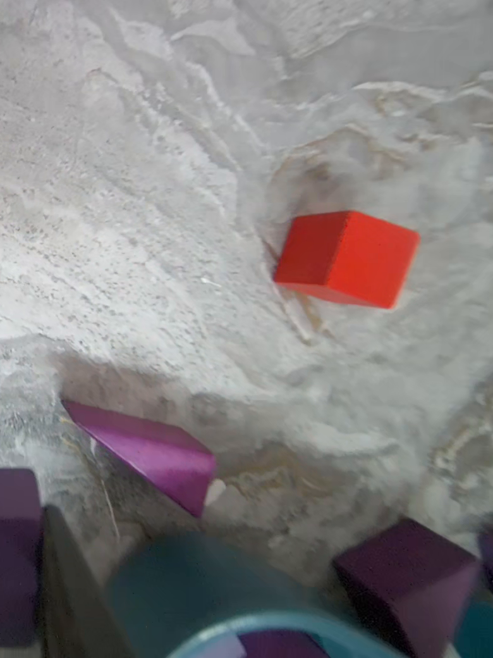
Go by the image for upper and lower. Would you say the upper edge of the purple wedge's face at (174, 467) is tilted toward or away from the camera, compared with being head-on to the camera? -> Toward.
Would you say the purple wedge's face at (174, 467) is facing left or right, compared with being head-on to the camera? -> Right.
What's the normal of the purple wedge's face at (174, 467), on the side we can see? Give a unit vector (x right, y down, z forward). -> [0.53, 0.15, -0.83]
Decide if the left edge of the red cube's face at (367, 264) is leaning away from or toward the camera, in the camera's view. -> Toward.
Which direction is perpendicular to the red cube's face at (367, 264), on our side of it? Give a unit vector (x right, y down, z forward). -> [0.52, 0.14, -0.84]
